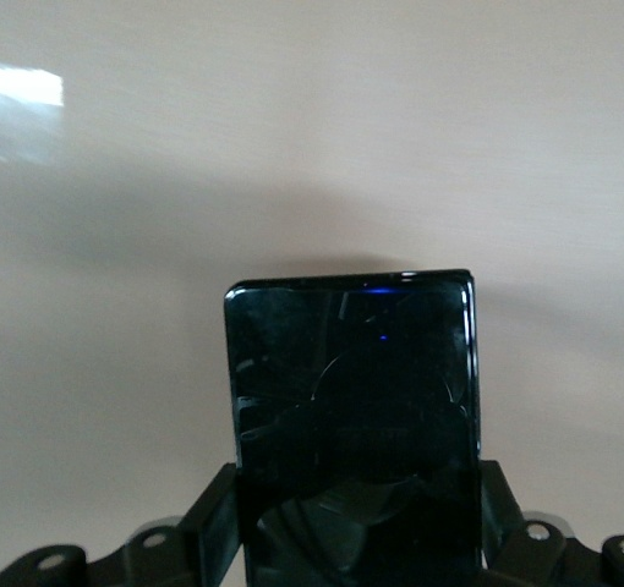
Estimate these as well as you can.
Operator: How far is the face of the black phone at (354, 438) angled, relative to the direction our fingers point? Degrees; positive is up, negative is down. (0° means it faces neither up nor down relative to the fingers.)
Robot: 0
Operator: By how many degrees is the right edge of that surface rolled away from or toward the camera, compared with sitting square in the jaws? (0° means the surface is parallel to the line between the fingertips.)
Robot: 2 degrees toward.
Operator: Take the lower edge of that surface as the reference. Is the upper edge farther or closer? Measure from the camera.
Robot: Closer.
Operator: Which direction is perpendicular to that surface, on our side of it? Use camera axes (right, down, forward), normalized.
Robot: x=-0.20, y=0.09, z=-0.98
